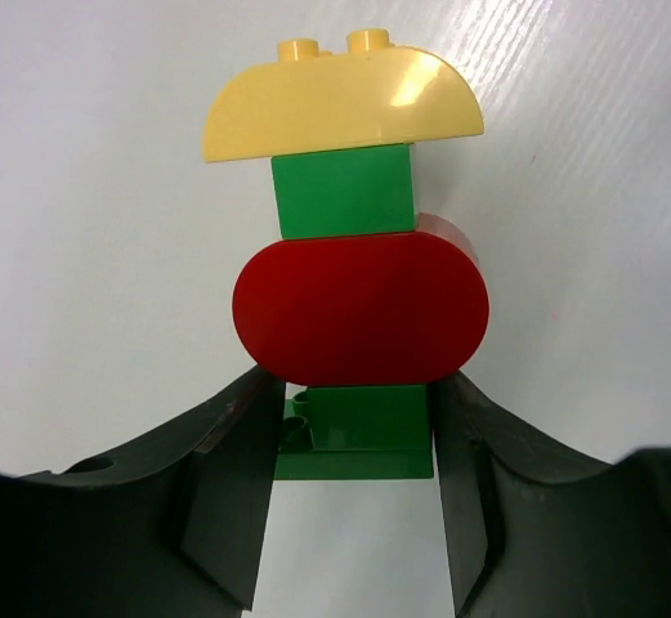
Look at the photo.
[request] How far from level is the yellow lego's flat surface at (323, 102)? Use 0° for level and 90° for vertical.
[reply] 5 degrees.
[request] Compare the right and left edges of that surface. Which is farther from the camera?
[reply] Left.
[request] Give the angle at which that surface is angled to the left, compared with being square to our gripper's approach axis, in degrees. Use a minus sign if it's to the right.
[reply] 10
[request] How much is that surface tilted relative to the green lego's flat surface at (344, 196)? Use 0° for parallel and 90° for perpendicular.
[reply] 4 degrees.
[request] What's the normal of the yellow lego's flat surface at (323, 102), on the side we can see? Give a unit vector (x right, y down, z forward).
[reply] x=-0.22, y=0.23, z=-0.95
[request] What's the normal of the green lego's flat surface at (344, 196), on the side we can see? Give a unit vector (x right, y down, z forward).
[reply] x=-0.22, y=0.30, z=-0.93
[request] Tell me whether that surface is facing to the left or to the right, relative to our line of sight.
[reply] Left.
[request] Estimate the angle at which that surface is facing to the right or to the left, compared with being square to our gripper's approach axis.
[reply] 10 degrees left.
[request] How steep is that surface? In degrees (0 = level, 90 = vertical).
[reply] 1 degree.
